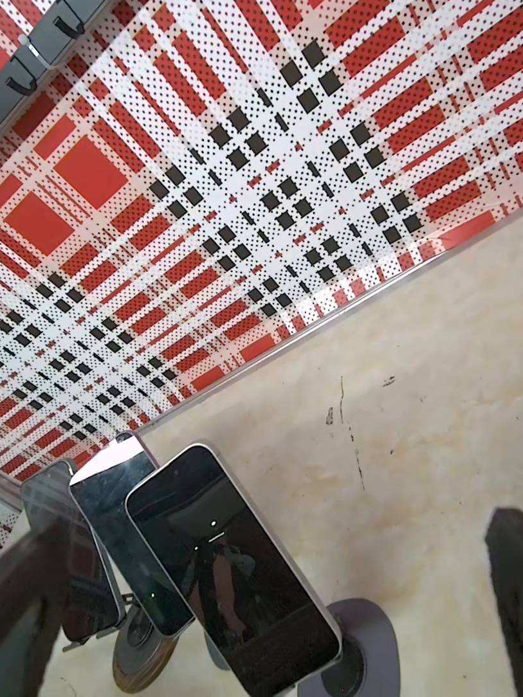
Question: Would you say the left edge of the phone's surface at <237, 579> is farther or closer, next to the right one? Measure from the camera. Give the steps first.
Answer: Normal (right, down, forward): (-0.17, 0.14, -0.98)
Result: Farther

